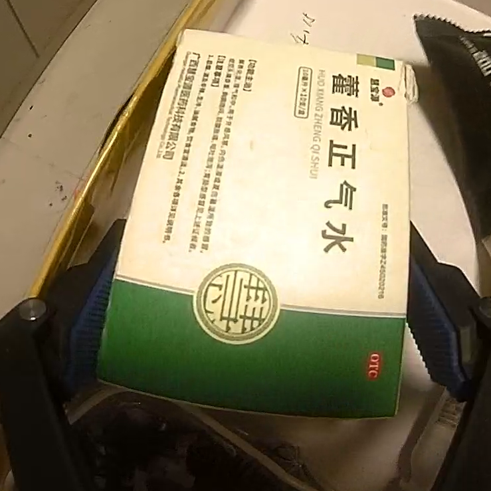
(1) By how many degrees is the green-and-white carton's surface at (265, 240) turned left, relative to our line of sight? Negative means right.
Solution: -4
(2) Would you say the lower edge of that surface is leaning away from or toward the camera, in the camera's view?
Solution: Toward.
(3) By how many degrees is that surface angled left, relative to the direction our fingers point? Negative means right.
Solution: -4
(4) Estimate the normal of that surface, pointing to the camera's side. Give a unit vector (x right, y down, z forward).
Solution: [0.02, -0.20, -0.98]
